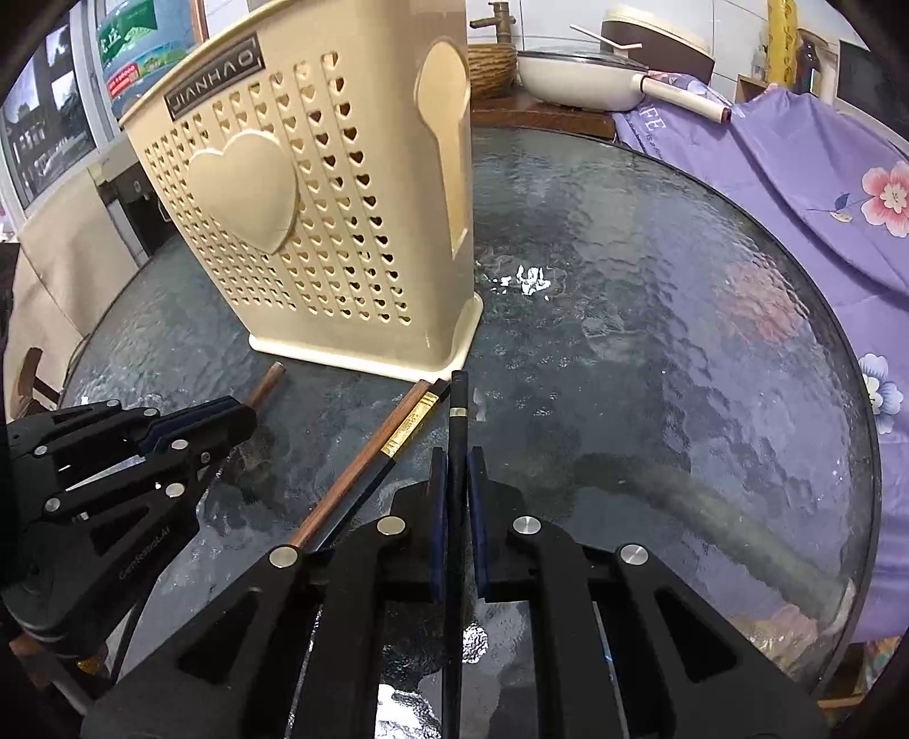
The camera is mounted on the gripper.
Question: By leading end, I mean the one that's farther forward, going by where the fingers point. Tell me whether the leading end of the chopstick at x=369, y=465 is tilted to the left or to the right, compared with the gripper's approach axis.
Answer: To the right.

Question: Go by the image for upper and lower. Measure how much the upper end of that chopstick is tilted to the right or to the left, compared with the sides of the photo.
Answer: 38° to the right.

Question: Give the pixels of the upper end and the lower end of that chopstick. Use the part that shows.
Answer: x=439, y=376 and x=300, y=552

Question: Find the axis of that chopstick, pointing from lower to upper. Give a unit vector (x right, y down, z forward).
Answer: (0.55, -0.71, 0.45)

